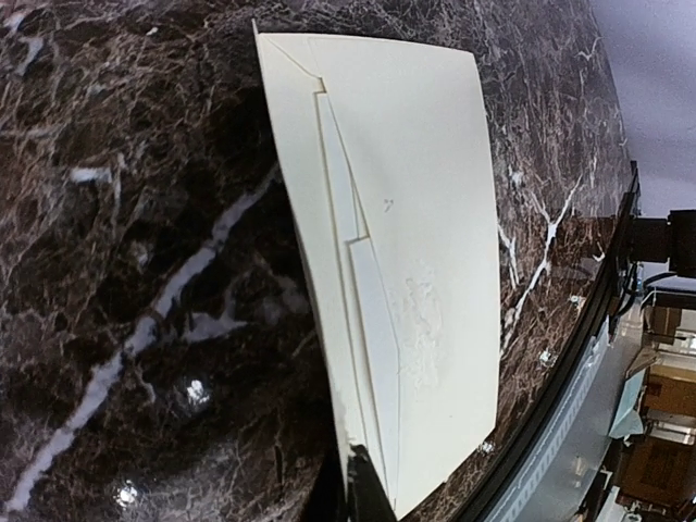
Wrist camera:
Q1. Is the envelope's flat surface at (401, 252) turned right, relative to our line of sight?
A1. Yes

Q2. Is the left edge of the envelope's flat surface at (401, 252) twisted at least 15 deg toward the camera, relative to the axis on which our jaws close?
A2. Yes

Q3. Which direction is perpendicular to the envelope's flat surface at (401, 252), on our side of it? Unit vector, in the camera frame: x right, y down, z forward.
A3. x=0.62, y=0.05, z=-0.78

